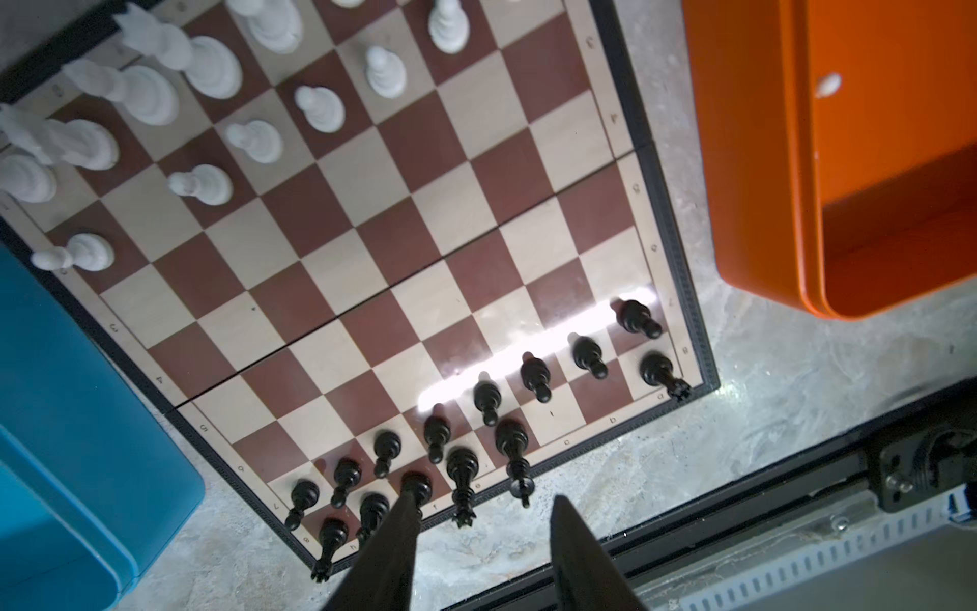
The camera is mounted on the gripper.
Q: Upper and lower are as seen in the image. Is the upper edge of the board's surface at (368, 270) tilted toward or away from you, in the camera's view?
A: toward me
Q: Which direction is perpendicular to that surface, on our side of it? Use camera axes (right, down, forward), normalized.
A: [0.09, 0.30, -0.95]
